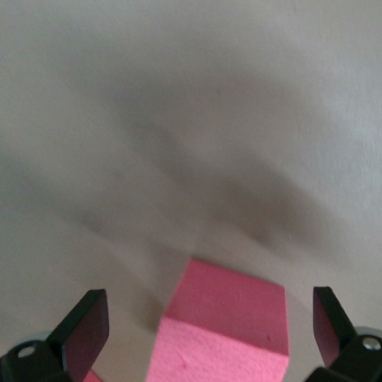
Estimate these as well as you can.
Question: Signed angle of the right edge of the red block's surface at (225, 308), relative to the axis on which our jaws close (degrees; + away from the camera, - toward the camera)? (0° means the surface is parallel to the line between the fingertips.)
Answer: 15

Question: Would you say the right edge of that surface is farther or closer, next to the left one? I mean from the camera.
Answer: farther

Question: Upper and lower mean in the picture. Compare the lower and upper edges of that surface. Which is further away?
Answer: upper

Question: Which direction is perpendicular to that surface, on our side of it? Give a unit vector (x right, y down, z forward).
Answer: [0.19, -0.85, -0.49]

